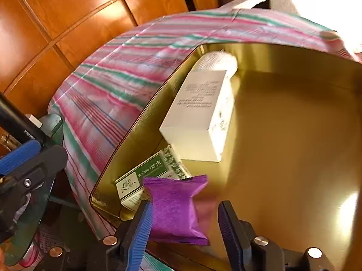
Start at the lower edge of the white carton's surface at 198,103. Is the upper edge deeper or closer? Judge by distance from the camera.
Deeper.
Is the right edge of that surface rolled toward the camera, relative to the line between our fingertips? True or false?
True.
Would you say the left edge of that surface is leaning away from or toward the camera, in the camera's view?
Away from the camera.
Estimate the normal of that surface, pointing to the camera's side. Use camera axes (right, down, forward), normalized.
(-0.33, -0.62, -0.72)
